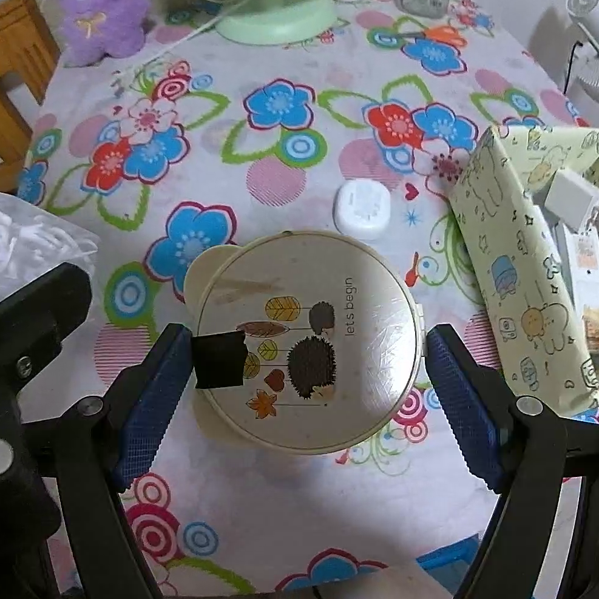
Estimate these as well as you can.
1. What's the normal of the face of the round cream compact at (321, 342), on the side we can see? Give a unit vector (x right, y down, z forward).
[-0.10, -0.09, -0.99]
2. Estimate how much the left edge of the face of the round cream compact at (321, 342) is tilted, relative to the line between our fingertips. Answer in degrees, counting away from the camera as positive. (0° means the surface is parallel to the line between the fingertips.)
4
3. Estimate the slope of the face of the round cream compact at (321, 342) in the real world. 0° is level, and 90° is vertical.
14°
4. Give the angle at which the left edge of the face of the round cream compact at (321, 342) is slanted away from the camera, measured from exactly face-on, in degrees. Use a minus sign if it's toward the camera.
2
